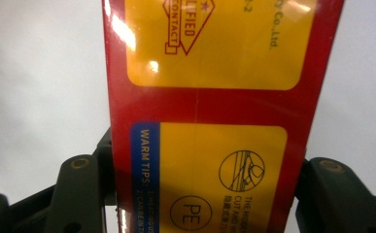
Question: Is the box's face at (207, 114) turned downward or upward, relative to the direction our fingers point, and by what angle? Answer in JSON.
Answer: {"direction": "down", "degrees": 1}

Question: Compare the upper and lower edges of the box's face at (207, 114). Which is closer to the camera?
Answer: Upper

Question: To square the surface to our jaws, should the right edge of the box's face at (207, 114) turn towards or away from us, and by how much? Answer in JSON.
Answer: {"turn": "away", "degrees": 3}

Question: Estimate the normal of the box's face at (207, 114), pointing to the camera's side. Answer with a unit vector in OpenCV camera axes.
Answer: [0.04, 0.33, -0.94]

